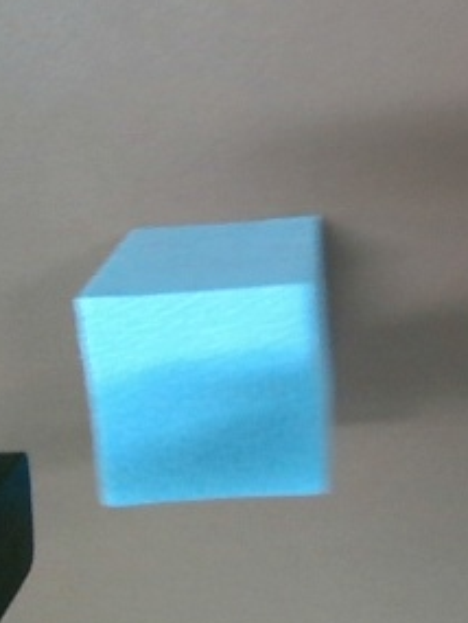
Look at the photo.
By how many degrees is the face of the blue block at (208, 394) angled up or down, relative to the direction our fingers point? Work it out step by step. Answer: Normal (right, down, forward): x=-0.10, y=0.32, z=-0.94
Fingers: x=0.11, y=-0.28, z=0.95
Result: Down by 2 degrees
